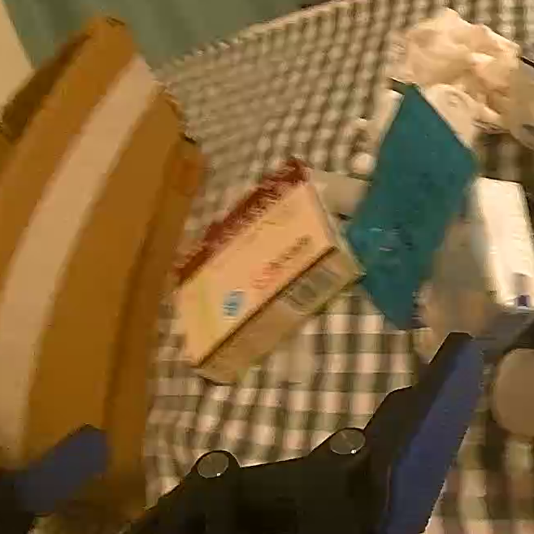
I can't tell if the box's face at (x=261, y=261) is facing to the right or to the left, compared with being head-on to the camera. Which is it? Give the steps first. Normal (right, down, forward): [-0.61, -0.43, -0.67]
Result: Left
